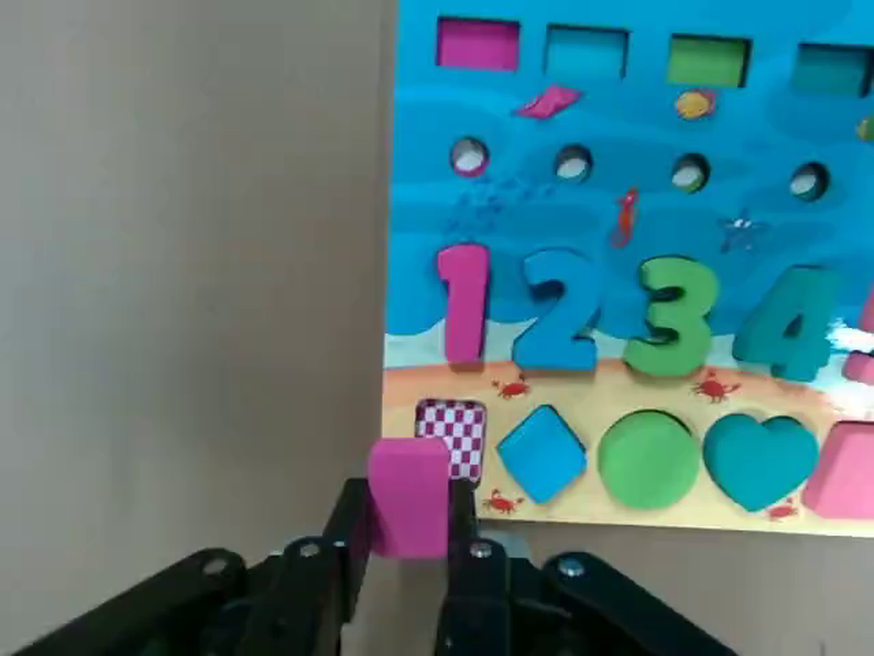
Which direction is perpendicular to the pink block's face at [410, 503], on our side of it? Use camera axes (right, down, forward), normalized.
(0.03, 0.09, -1.00)
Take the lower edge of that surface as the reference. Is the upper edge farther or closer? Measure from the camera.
closer
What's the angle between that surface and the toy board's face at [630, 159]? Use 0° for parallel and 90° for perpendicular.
6°
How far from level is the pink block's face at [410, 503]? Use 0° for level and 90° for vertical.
7°
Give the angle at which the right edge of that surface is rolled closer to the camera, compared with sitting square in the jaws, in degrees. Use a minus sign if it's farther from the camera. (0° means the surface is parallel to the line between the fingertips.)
-3
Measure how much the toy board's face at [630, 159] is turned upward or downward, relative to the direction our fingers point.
down by 4°
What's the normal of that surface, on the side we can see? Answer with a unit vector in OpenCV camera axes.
(0.01, 0.18, -0.98)
